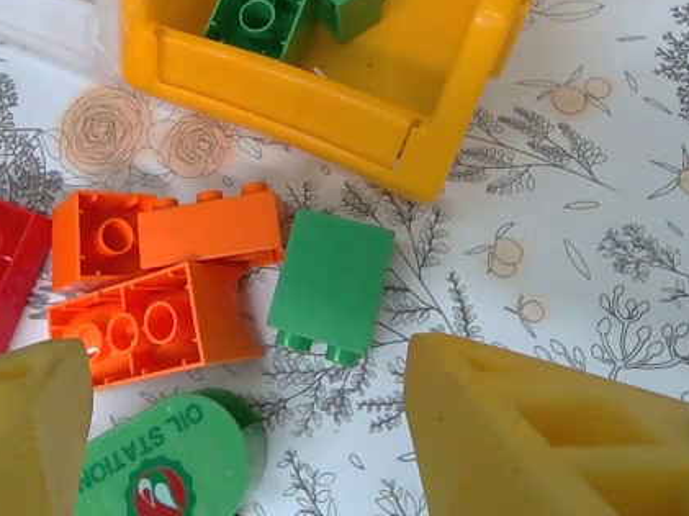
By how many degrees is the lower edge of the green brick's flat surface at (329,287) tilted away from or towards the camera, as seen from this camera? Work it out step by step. Normal (right, down, forward): (-0.06, -0.14, -0.99)
Result: Towards by 5 deg.
